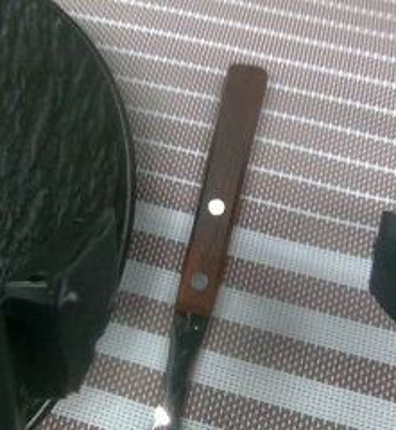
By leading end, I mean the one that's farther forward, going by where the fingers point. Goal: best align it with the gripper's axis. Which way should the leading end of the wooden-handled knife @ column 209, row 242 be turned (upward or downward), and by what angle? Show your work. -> Ends: upper column 252, row 66; lower column 163, row 429
Axis, lower to upper (right, down, forward): [0.24, -0.95, 0.20]
Fingers: [0.01, -0.31, 0.95]
Result: Turn it 60 deg downward
